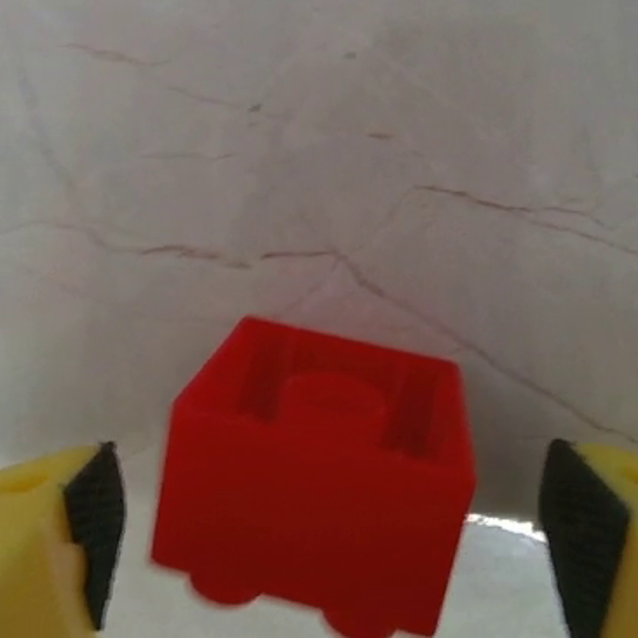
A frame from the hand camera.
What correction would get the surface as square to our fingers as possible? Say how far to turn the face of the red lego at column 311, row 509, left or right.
Turn it 9° right.

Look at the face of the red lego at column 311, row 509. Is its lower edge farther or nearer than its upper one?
Farther.

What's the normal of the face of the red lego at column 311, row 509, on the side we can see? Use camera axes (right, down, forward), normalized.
(-0.15, 0.28, -0.95)

